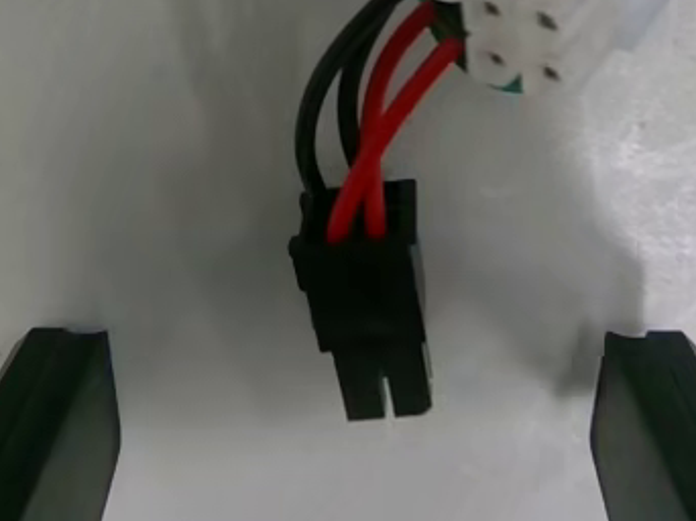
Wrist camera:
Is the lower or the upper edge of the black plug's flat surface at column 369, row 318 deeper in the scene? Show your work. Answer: Normal (right, down, forward): [-0.03, 0.59, -0.80]
Result: lower
